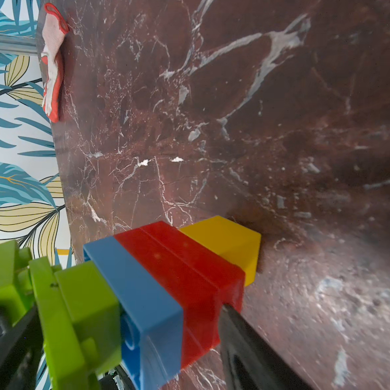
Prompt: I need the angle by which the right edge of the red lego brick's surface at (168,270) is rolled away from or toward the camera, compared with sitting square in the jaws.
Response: 0 deg

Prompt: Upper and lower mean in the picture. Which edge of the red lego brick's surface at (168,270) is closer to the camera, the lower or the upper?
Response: the lower edge

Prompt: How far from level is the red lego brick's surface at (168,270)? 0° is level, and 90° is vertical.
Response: 89 deg

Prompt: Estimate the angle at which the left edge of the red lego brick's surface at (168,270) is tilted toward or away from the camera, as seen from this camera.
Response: toward the camera by 7 deg

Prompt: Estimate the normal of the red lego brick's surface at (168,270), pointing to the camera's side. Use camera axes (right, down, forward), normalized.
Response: x=0.10, y=-0.93, z=-0.36

